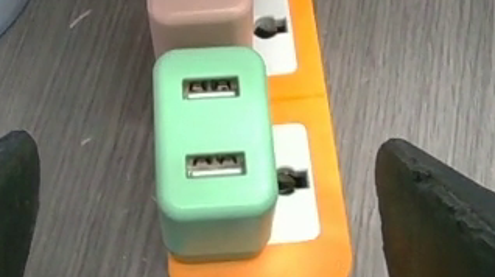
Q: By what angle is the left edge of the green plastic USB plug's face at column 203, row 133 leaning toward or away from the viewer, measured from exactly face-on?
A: 4 degrees away from the viewer.
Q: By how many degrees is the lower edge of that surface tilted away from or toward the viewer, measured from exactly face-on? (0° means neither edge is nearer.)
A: 19 degrees toward the viewer.
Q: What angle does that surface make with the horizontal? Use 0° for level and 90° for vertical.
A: 3 degrees.
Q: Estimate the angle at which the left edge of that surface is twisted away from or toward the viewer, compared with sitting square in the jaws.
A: 3 degrees away from the viewer.
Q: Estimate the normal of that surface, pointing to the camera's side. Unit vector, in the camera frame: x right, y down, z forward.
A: x=0.00, y=-0.31, z=-0.95
